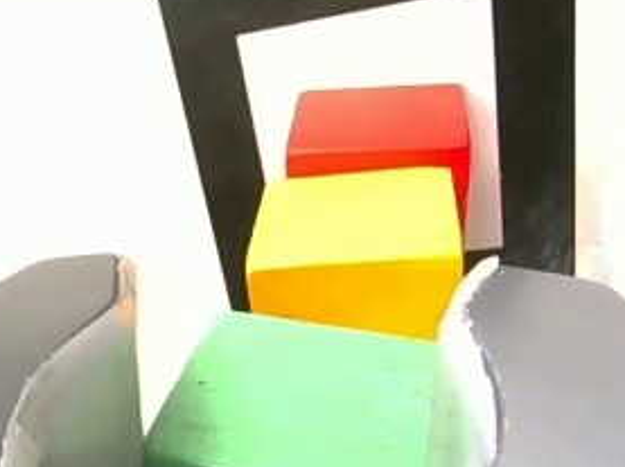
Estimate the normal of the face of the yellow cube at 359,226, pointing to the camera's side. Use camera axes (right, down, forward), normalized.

(-0.10, -0.87, -0.49)

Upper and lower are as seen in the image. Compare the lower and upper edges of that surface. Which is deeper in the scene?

Upper.

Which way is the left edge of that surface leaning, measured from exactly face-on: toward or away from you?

Away.

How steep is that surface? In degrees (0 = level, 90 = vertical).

88 deg.

